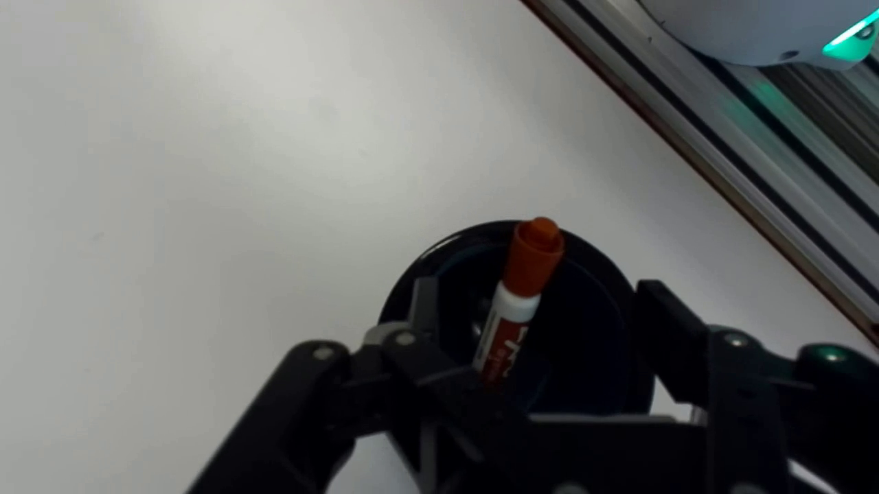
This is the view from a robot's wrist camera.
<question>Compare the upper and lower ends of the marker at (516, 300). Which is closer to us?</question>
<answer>The upper end.</answer>
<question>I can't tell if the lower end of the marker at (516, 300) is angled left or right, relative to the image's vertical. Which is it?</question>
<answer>Left.</answer>
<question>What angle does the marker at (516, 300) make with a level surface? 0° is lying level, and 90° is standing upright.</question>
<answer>47 degrees.</answer>
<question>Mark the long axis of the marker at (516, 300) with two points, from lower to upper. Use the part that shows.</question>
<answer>(482, 383) and (549, 219)</answer>
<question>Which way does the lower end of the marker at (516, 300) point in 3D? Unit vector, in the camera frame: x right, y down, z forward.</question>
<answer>[-0.20, 0.78, 0.59]</answer>
